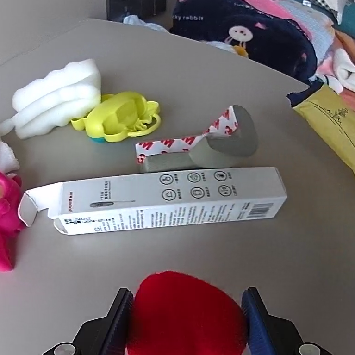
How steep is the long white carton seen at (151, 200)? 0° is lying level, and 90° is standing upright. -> 0 degrees
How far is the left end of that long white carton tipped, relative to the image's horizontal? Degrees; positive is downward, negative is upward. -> 4
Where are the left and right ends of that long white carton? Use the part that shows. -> (18, 213) and (286, 193)
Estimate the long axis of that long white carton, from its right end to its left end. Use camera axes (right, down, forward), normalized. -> x=-0.99, y=0.06, z=-0.13
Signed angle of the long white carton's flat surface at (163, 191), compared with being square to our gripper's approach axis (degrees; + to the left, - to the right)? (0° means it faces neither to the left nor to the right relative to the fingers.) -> -7
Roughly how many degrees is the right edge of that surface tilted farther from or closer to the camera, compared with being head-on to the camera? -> farther by 2 degrees
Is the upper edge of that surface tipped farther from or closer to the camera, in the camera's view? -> farther
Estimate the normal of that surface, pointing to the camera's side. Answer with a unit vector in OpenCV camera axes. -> x=0.07, y=-0.63, z=-0.77
